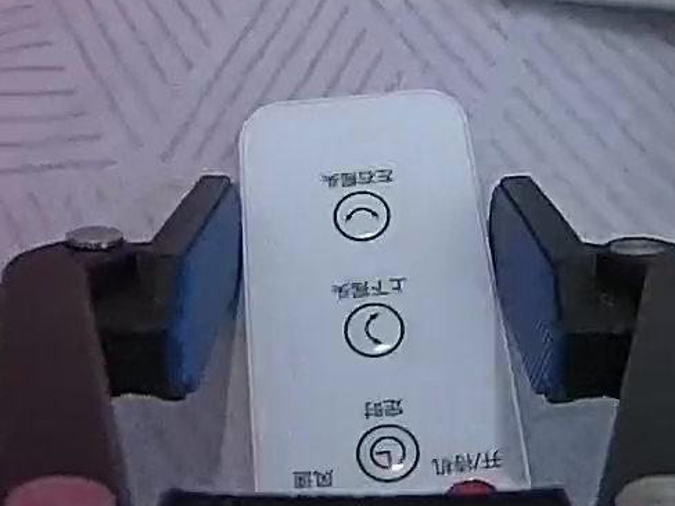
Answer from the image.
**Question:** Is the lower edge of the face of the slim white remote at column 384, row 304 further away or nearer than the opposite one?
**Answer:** Nearer

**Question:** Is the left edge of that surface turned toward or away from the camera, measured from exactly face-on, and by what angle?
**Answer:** Away from the camera by 1 degree

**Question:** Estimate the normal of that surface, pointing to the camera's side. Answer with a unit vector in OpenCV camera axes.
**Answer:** x=-0.06, y=-0.37, z=-0.93

